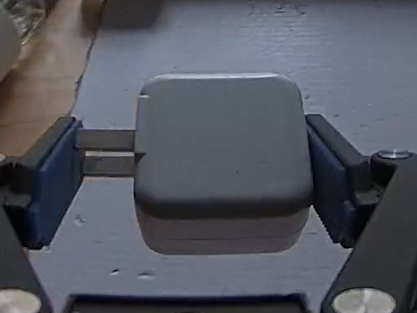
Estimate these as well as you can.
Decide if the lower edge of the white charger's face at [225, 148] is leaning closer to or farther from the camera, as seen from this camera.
Closer
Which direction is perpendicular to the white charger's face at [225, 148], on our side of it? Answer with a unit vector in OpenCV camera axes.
[-0.01, -0.54, -0.84]
